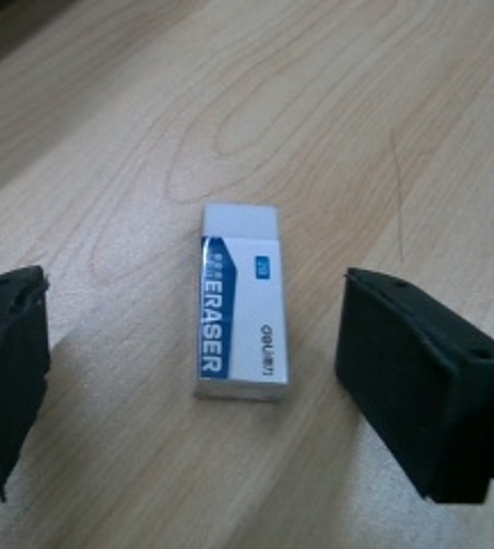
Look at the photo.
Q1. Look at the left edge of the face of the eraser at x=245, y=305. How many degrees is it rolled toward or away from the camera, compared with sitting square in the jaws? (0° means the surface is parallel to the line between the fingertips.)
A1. 1° away.

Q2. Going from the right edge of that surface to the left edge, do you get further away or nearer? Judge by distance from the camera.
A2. Nearer.

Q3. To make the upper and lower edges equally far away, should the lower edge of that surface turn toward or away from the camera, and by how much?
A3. Turn it 27° away from the camera.

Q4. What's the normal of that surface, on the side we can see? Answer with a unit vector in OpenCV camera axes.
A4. (0.16, -0.50, -0.85)

